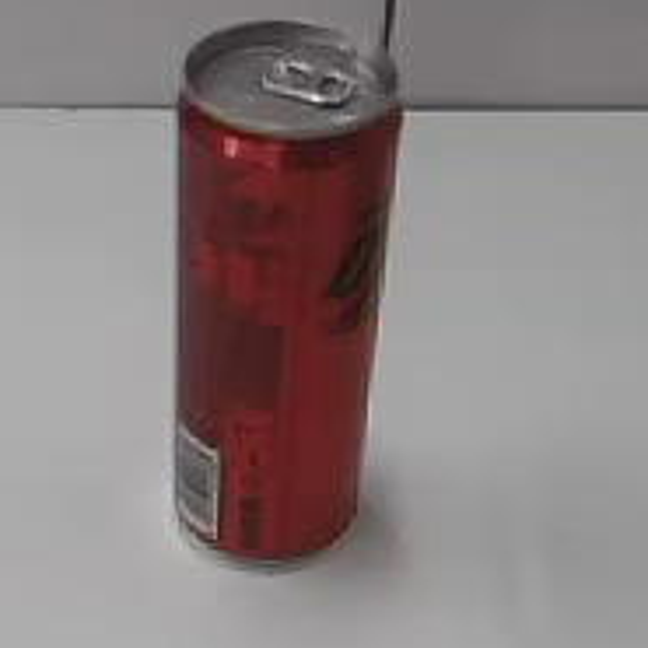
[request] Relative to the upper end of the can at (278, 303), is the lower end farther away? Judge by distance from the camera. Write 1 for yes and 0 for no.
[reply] 1
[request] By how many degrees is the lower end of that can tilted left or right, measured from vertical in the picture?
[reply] 7 degrees left.
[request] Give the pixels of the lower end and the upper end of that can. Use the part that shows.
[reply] (248, 559) and (311, 26)
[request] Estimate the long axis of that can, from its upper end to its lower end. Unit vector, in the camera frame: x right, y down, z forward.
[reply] [-0.11, 0.78, 0.61]
